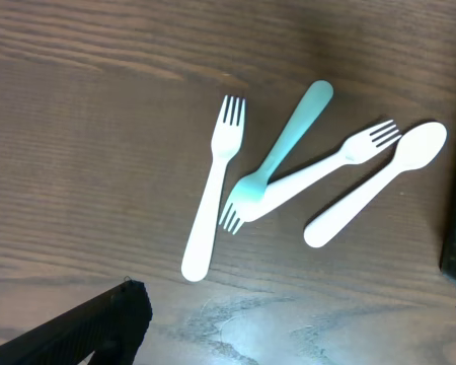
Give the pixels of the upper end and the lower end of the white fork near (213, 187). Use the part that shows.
(236, 96) and (190, 281)

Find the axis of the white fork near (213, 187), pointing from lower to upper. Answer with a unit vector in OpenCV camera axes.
x=0.23, y=-0.97, z=0.06

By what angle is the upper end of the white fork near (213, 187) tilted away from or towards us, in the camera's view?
away from us by 2°

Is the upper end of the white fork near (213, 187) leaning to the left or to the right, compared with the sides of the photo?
to the right

